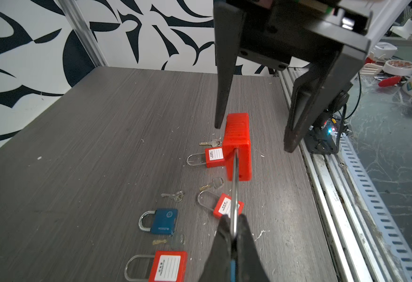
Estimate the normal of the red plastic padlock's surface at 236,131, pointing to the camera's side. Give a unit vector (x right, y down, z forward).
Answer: x=-0.16, y=-0.80, z=-0.58
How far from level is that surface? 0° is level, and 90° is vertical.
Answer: 15°
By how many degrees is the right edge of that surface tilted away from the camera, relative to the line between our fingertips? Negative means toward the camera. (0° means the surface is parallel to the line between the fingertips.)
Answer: -4
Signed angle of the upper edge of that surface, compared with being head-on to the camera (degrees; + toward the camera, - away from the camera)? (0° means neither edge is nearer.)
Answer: -56
